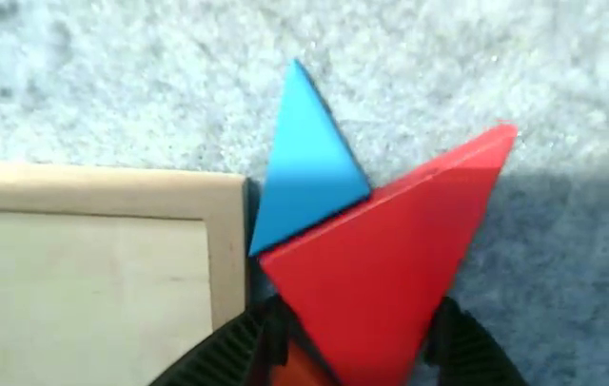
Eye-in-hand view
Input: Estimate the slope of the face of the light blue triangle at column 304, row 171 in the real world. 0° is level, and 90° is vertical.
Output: 5°.
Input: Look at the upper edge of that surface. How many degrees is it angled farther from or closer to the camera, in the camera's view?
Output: Closer to the camera by 11°.
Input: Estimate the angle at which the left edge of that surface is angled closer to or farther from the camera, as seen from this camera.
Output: Farther from the camera by 7°.
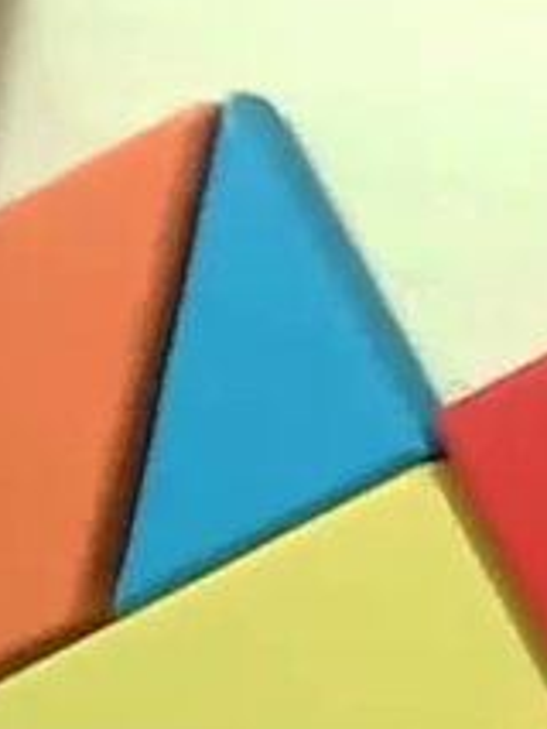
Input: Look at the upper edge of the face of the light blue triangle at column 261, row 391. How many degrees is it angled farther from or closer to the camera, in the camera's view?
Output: Closer to the camera by 2°.
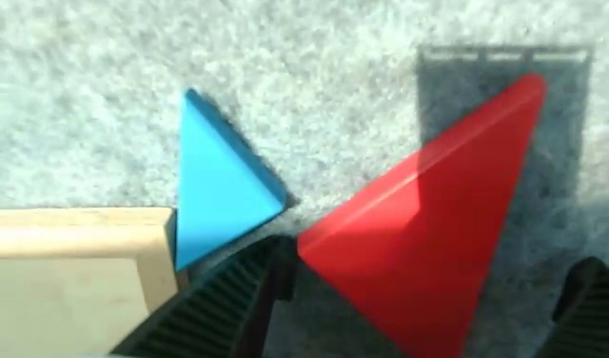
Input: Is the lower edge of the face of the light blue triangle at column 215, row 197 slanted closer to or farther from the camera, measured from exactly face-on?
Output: Farther from the camera.
